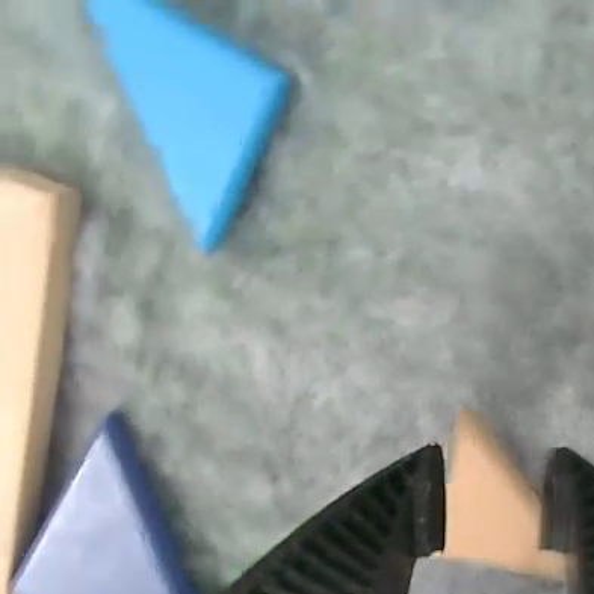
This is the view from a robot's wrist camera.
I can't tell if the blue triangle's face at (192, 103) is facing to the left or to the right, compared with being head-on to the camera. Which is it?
to the left
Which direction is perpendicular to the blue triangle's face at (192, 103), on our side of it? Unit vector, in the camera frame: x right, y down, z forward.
x=-0.25, y=0.30, z=-0.92
